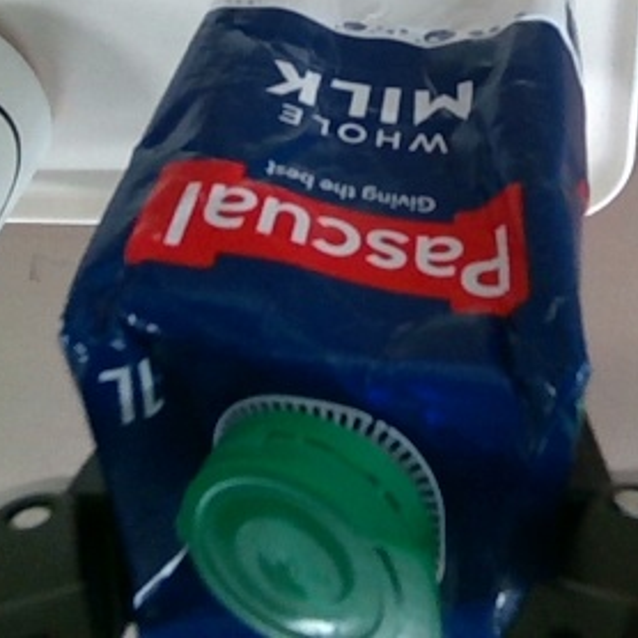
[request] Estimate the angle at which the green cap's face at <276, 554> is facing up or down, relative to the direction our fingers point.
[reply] Down by 15 deg.
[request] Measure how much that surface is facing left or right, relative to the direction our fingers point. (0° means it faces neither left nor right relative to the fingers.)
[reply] Left by 11 deg.
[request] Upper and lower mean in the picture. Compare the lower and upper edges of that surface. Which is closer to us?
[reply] The upper edge.
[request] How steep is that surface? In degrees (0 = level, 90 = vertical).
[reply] 16 deg.
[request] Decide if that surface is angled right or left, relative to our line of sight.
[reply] Left.
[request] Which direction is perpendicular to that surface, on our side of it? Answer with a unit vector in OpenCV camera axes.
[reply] (-0.27, 0.58, -0.77)
